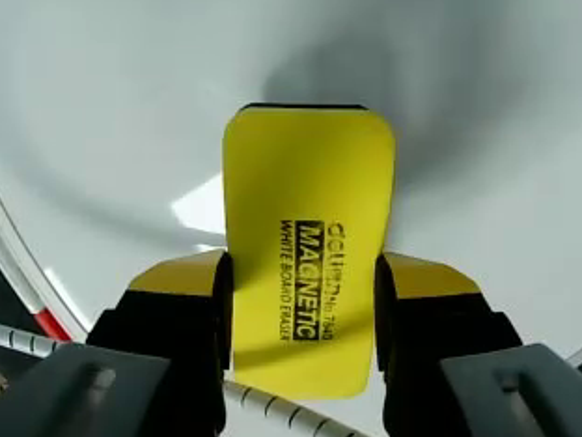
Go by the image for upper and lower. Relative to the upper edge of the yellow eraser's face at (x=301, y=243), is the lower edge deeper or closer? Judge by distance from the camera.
deeper
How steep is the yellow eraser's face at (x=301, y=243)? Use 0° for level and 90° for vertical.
3°
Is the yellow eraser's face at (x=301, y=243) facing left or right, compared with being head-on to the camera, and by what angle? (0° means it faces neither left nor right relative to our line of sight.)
left by 2°
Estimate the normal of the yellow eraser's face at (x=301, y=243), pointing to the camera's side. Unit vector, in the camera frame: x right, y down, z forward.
x=-0.05, y=0.35, z=-0.94
